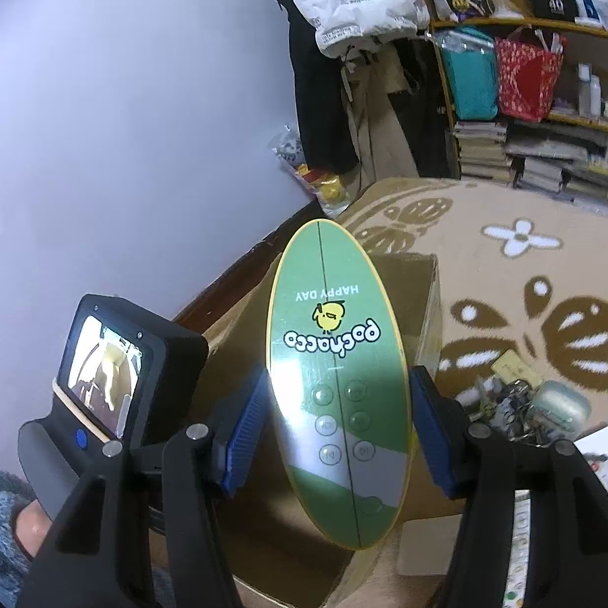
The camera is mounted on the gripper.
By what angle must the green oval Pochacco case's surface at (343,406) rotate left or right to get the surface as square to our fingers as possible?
turn it 6 degrees right
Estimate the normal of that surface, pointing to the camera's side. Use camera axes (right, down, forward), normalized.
x=-0.19, y=-0.32, z=-0.93
